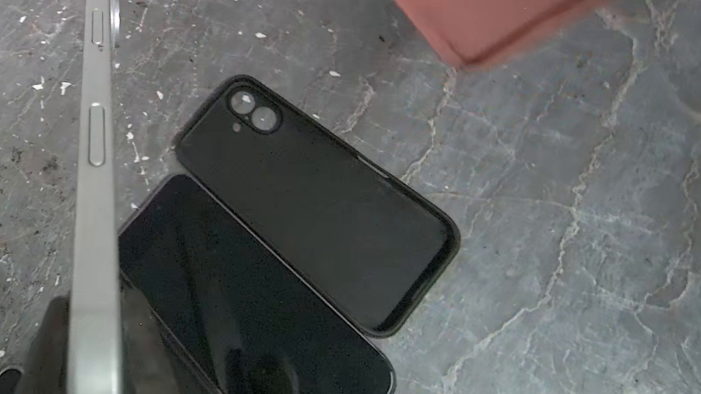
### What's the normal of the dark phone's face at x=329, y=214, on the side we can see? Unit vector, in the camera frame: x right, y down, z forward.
x=0.14, y=-0.32, z=-0.94

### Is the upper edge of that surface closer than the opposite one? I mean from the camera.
no

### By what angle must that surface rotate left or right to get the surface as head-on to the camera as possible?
turn it left by 6°

